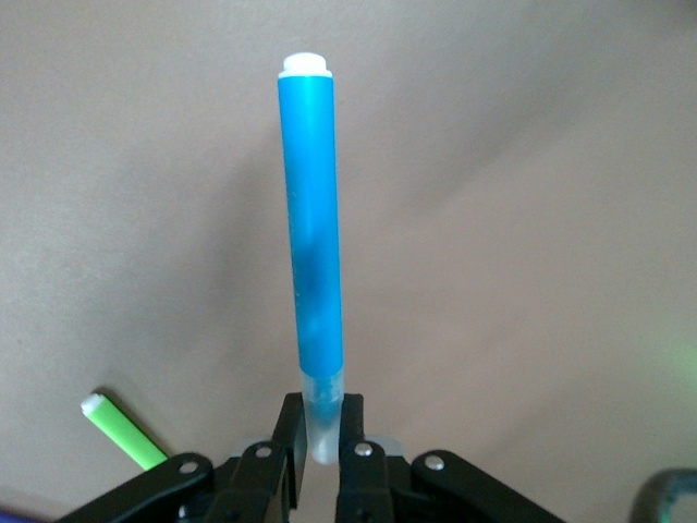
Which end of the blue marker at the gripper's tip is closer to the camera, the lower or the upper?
The upper end
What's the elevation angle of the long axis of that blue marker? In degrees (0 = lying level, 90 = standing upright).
2°
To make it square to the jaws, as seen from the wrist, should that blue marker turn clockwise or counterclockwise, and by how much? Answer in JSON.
{"turn": "CW", "degrees": 1}
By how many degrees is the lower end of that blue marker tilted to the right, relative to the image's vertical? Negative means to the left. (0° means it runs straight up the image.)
3
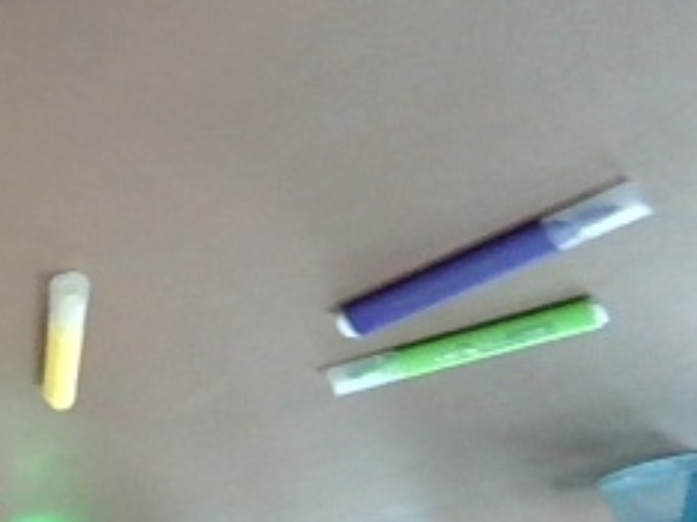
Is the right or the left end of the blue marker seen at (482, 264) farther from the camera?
The left end
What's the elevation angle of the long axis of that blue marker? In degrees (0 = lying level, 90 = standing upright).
0°
